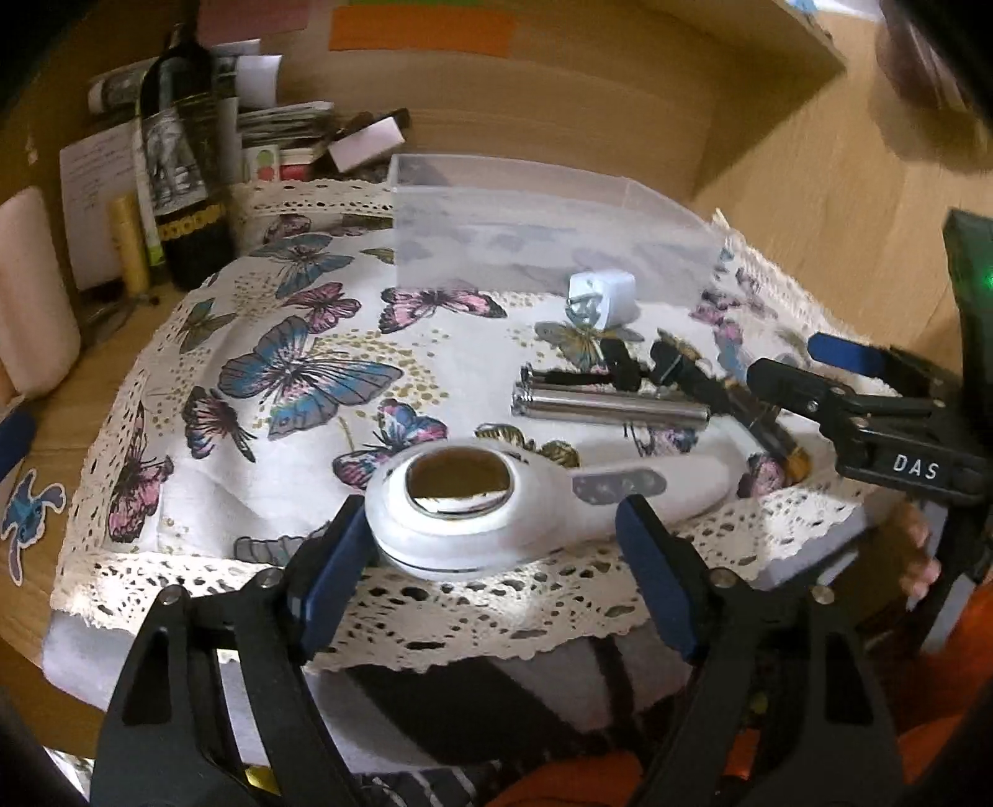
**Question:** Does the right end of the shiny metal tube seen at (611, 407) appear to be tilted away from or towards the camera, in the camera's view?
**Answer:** Away

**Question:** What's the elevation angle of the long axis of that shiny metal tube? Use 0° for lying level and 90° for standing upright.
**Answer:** 0 deg

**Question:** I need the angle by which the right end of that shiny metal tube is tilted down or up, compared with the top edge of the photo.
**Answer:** 5 deg down

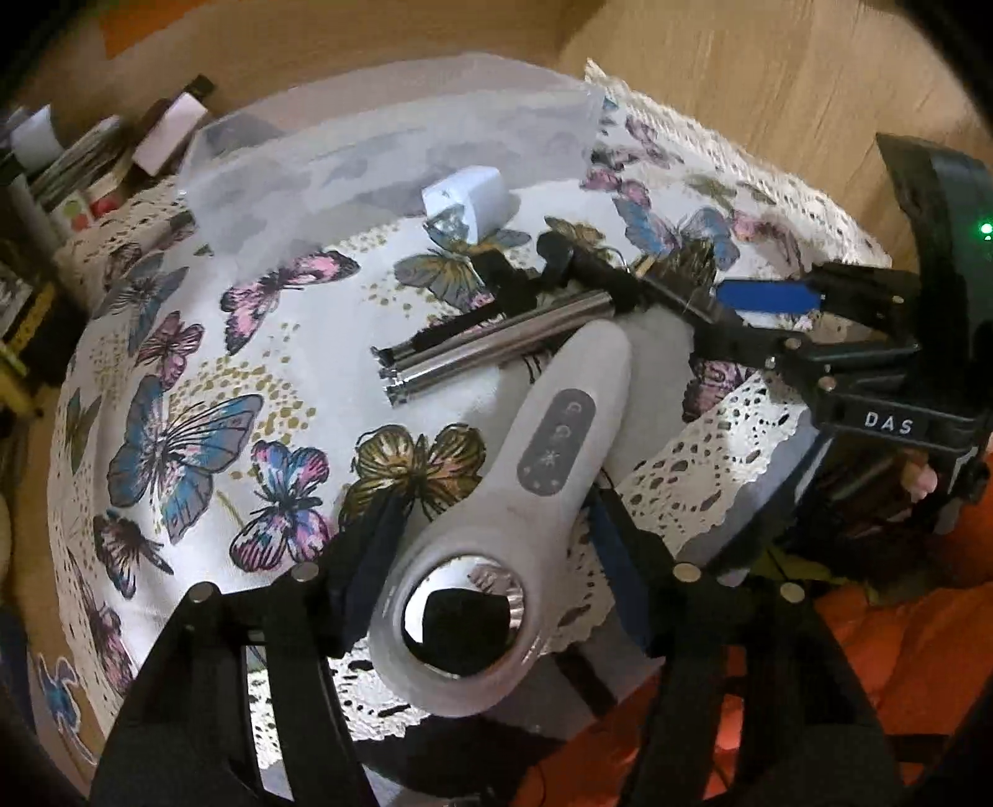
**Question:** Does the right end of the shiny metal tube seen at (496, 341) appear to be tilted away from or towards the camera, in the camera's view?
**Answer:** Away

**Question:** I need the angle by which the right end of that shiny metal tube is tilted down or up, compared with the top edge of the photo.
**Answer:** 22 deg up

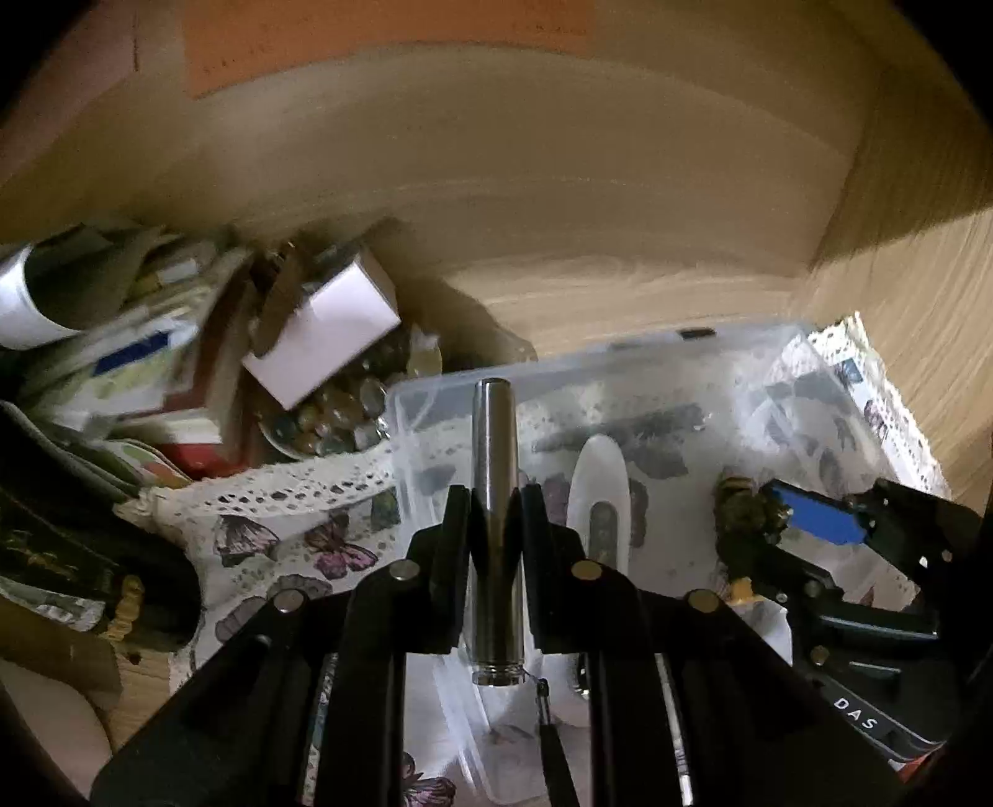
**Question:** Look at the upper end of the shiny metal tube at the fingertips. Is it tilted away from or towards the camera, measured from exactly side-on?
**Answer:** Away

